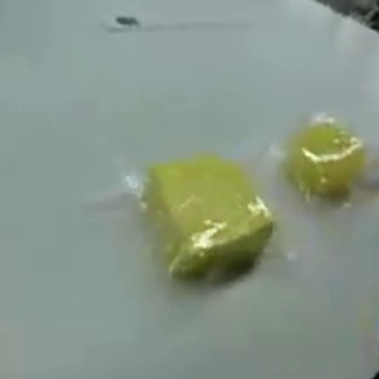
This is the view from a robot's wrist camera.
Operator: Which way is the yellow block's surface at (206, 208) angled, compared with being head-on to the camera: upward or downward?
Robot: Up
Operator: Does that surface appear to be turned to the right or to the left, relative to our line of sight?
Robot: Right
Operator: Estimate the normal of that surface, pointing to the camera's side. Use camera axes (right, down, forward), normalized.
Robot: (0.21, -0.64, -0.74)
